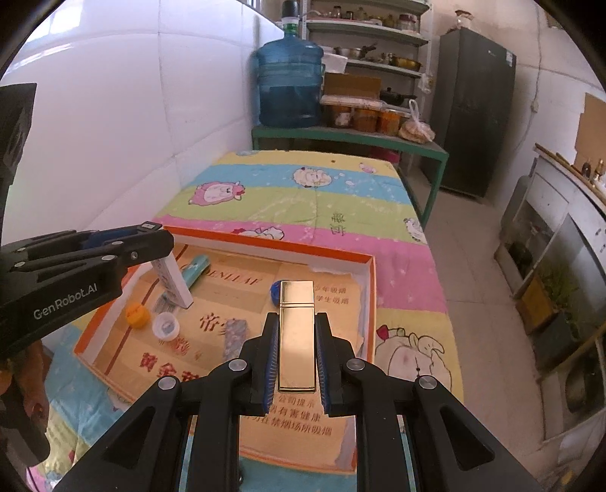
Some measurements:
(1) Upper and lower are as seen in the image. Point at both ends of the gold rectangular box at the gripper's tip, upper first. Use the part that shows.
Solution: (x=296, y=280) and (x=298, y=393)
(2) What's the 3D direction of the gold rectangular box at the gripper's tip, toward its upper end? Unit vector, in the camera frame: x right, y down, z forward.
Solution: (-0.03, -0.78, 0.63)
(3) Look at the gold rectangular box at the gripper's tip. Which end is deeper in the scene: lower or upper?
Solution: the upper end
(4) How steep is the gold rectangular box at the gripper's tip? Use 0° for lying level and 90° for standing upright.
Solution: 10°
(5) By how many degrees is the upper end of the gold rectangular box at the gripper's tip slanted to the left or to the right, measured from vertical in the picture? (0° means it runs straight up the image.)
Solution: 1° to the left
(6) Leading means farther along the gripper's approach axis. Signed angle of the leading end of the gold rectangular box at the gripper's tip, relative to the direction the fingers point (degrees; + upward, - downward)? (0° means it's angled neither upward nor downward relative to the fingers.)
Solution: 39
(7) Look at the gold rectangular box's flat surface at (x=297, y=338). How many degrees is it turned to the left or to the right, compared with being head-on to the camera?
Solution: 2° to the left
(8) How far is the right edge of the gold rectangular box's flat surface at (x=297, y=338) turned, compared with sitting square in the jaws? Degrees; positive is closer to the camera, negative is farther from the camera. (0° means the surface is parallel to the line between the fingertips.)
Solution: 2
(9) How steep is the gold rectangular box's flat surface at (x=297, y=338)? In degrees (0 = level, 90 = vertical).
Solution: 11°
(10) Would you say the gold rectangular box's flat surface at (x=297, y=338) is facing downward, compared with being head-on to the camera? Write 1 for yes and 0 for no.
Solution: 0
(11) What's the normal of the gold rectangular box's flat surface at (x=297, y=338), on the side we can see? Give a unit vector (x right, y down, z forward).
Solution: (-0.02, -0.63, -0.78)
